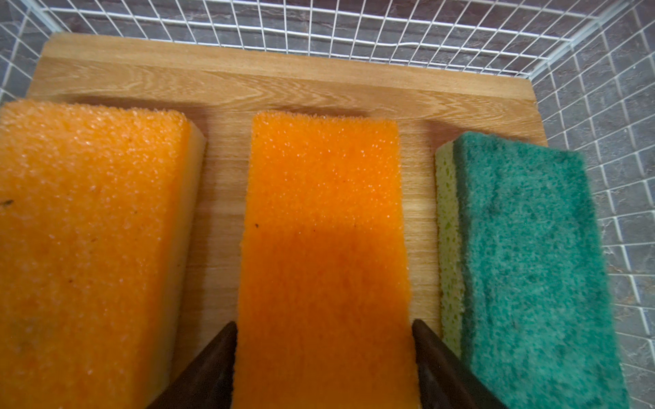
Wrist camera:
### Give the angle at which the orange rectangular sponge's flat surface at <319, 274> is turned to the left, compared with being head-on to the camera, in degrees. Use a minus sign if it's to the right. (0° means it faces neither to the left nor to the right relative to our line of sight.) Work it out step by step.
Normal (right, down, forward): x=0.12, y=-0.31, z=-0.94
Result: -5

